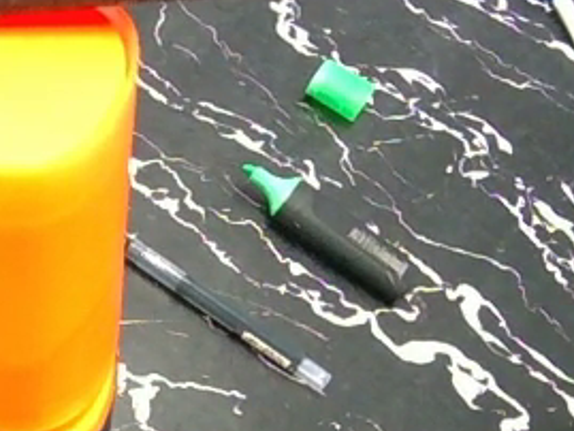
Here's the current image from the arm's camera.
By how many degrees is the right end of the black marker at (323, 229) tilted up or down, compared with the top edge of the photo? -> Down by 36°.
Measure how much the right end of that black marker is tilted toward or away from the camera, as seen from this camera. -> 0°.
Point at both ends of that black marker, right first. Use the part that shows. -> (406, 290) and (242, 170)
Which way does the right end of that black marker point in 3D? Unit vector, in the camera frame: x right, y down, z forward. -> [0.80, 0.60, -0.04]
